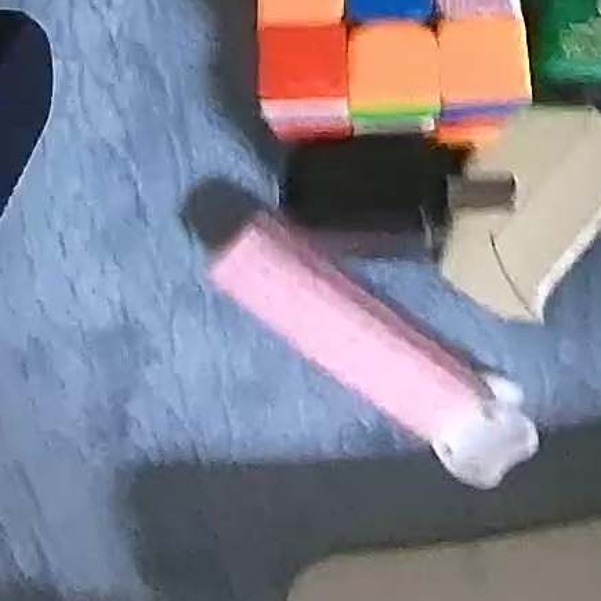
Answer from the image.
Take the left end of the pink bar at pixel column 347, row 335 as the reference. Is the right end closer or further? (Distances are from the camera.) further
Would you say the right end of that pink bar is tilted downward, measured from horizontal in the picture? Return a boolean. true
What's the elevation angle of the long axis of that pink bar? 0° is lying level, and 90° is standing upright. 1°
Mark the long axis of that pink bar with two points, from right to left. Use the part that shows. column 469, row 422 and column 230, row 241
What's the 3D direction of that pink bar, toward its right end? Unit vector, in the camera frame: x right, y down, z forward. (0.74, 0.63, 0.22)
